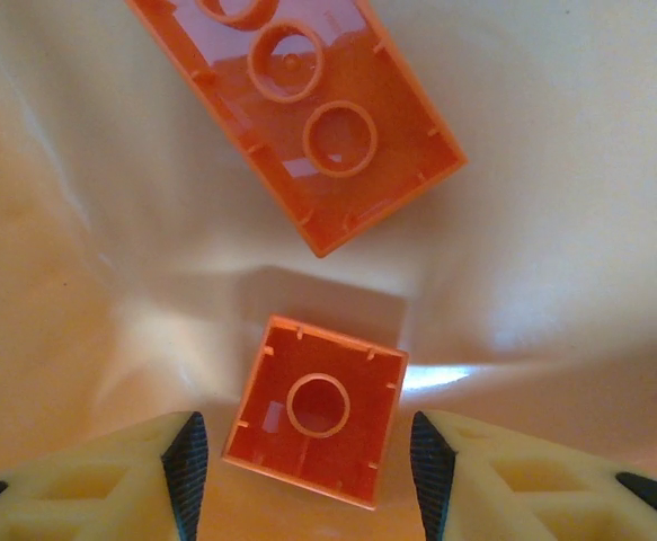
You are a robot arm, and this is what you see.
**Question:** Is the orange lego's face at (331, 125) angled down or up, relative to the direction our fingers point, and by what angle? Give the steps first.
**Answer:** Normal (right, down, forward): [-0.19, 0.36, -0.91]
Fingers: [-0.05, -0.43, 0.90]
Result: up by 4 degrees

